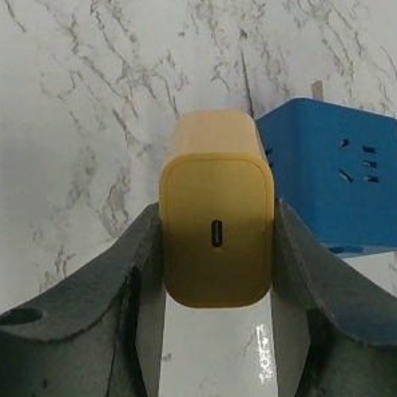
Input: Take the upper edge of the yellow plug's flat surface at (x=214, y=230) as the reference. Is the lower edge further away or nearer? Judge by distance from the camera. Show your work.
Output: Normal (right, down, forward): [-0.04, 0.37, -0.93]
Result: Further away.
